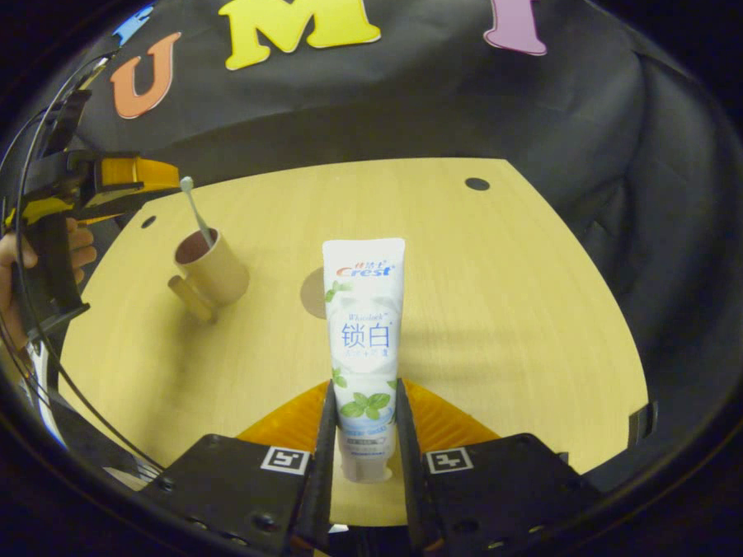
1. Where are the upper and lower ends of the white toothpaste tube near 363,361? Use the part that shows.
362,237 and 365,481
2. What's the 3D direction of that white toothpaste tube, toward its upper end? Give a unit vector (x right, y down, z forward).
x=0.00, y=-1.00, z=-0.08
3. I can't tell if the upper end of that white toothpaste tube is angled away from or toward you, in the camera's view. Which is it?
toward
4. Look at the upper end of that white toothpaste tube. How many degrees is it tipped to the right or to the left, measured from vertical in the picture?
1 degree left
